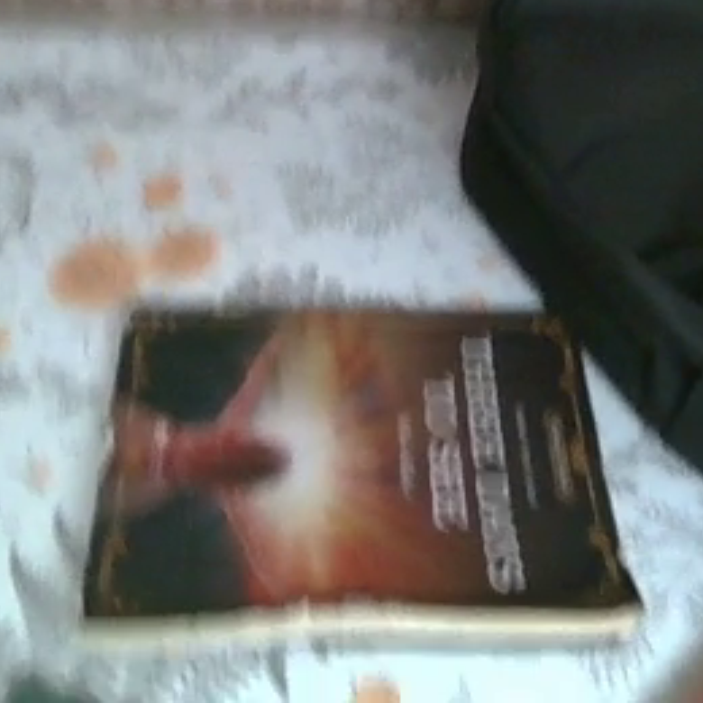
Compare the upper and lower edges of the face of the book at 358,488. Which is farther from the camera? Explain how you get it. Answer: Normal (right, down, forward): (0.09, -0.56, -0.83)
Result: upper
